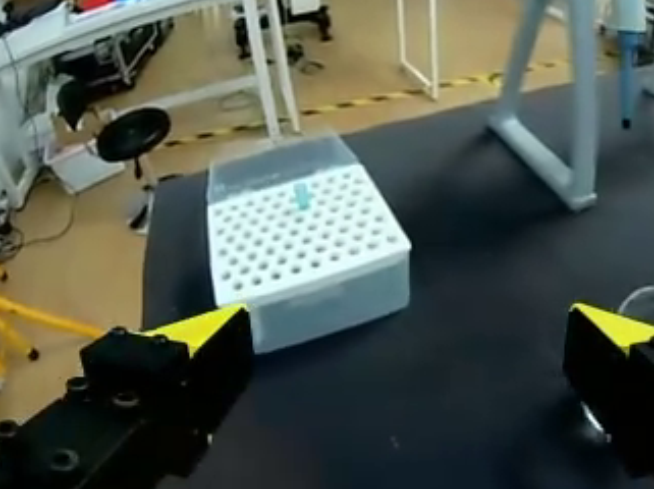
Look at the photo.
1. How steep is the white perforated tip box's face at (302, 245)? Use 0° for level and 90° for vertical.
1°
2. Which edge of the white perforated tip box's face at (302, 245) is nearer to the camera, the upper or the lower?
The lower edge
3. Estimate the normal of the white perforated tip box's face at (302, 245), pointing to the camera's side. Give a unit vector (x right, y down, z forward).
(-0.13, -0.68, -0.72)
